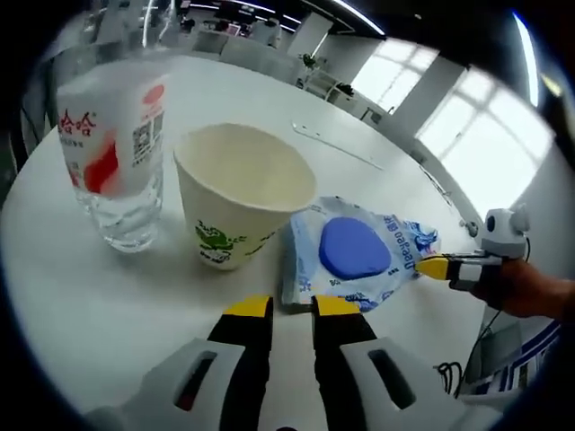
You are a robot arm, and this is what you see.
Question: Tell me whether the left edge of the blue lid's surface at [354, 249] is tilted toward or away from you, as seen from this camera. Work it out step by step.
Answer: Normal (right, down, forward): (0.45, -0.55, -0.70)
Result: toward

